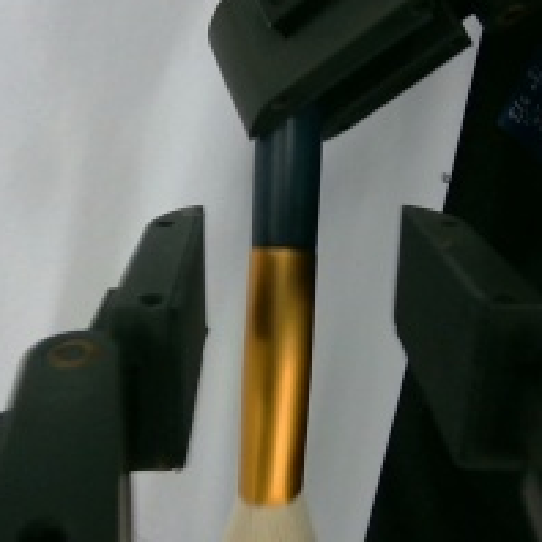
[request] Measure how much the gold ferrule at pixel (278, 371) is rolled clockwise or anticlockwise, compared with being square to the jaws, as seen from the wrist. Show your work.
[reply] Ends: upper (284, 249); lower (270, 505)
Axis, lower to upper (right, down, forward): x=0.06, y=-0.99, z=-0.09
Fingers: x=-0.02, y=-0.39, z=0.92
Result: 3 degrees clockwise
